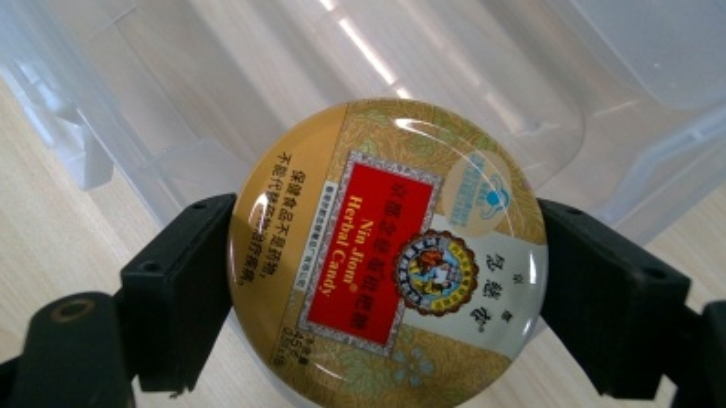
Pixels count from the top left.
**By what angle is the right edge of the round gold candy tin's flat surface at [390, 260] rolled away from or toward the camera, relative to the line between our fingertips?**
toward by 3 deg

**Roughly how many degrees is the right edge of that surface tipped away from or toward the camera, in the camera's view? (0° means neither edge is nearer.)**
away by 5 deg

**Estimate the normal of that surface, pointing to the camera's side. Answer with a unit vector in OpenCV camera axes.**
x=0.02, y=-0.02, z=-1.00

